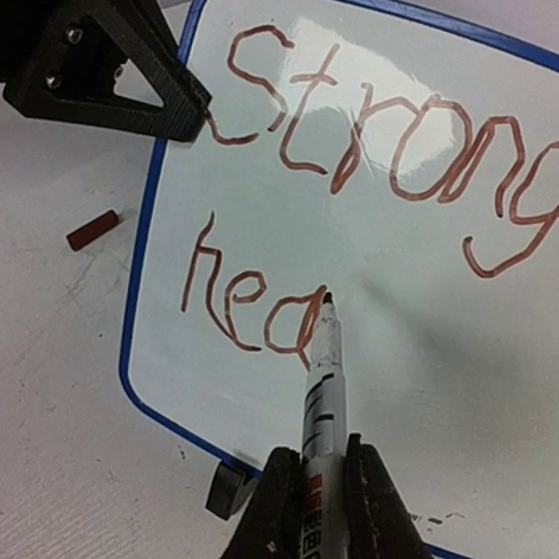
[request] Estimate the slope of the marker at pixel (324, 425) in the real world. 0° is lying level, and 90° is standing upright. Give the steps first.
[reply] Ends: lower (321, 558); upper (327, 292)
Axis, upper to lower (right, down, forward): [-0.10, 0.49, -0.87]
Up: [0.03, -0.59, -0.81]
Result: 24 deg
